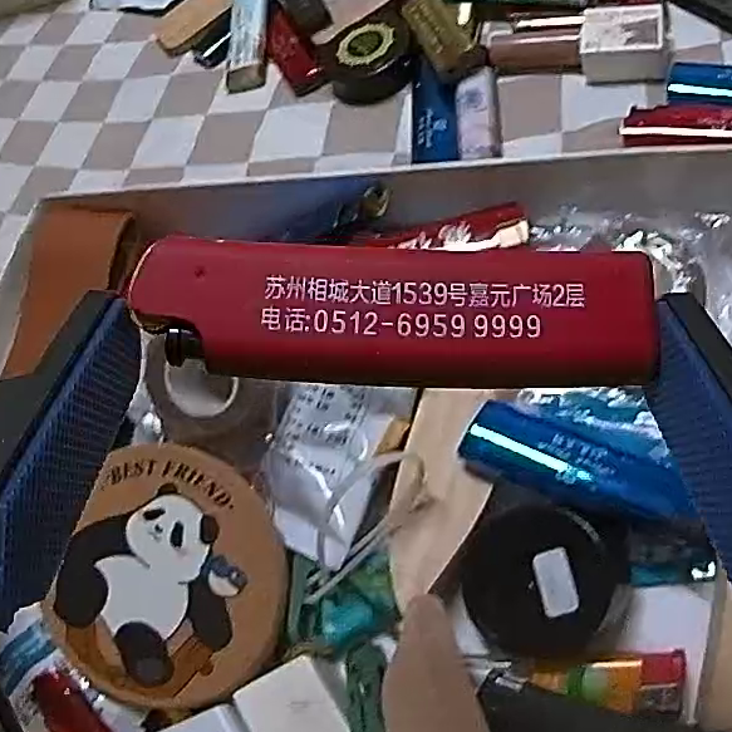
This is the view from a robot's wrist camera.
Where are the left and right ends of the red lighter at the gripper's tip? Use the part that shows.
(125, 297) and (658, 324)
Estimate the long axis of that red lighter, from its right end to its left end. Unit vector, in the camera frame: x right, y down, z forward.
x=-1.00, y=-0.06, z=0.05
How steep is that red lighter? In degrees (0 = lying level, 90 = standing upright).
19 degrees
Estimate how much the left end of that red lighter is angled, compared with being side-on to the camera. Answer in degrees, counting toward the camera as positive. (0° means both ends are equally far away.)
-1
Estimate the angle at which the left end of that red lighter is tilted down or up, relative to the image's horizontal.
up by 3 degrees
